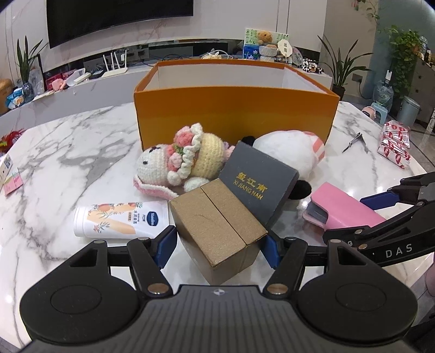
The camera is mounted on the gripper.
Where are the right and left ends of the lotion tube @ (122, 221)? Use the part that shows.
(172, 217) and (72, 223)
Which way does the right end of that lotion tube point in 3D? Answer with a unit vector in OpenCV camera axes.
[0.91, -0.03, 0.42]
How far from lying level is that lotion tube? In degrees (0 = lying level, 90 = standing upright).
13°
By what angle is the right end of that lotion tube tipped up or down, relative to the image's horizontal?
up by 4°
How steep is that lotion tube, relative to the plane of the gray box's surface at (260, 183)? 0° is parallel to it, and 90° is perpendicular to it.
46°
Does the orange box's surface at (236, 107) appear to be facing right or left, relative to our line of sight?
right
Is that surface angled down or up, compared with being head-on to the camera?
down
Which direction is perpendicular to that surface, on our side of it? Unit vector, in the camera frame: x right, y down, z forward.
[0.13, 0.65, -0.75]
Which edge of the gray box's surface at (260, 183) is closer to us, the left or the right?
the right edge
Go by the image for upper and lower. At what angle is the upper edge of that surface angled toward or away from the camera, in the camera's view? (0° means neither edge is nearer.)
away from the camera by 6°
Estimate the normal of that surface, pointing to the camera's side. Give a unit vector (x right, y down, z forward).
[-0.38, -0.14, -0.91]
